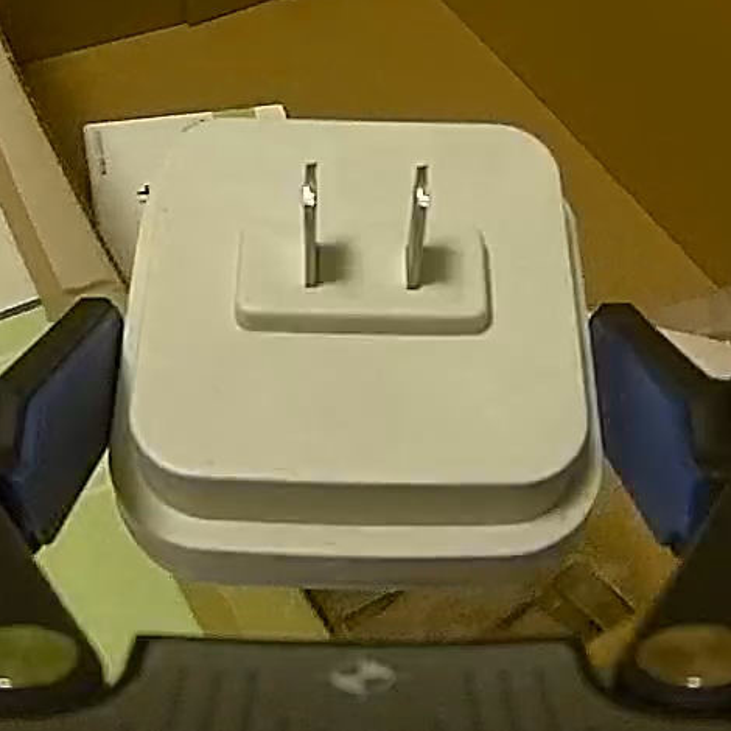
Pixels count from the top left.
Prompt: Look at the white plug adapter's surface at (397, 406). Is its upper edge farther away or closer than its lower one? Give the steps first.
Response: Normal (right, down, forward): x=0.03, y=-0.48, z=-0.88
Result: Farther away.

